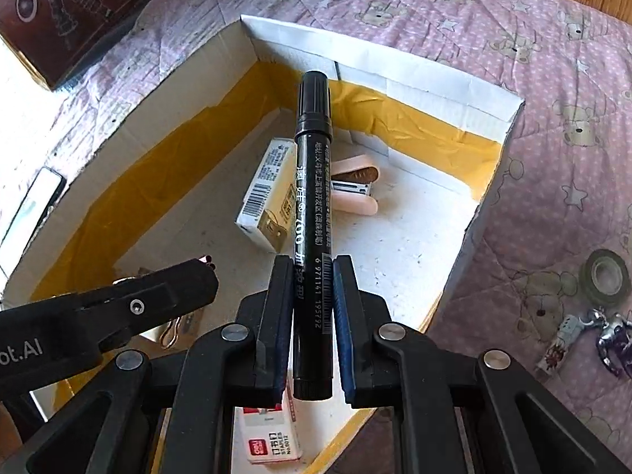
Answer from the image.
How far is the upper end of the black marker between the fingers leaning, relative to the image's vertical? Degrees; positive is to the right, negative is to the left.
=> 0
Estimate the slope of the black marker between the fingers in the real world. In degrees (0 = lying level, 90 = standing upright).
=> 7 deg.
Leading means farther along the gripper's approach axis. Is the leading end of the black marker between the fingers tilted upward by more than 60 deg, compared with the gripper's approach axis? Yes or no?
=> No.
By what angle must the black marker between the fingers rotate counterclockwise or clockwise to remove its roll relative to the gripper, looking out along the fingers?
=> 0 deg.
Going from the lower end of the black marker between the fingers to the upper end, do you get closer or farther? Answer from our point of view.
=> Farther.
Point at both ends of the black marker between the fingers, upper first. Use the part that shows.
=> column 313, row 71 and column 313, row 400
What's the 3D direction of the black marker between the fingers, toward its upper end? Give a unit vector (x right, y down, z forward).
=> [0.00, -0.97, 0.24]
